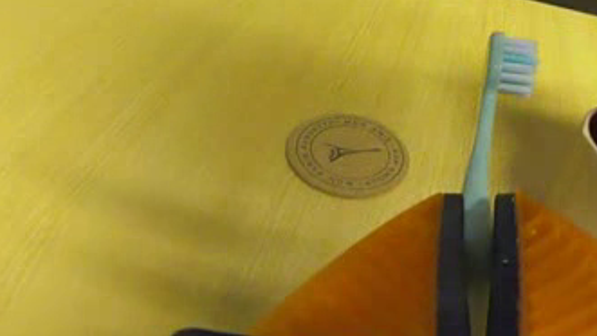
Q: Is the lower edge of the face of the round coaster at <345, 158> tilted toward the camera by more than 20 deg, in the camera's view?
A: Yes.
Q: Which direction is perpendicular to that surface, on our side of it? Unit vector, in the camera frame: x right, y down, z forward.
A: x=0.06, y=-0.64, z=-0.77
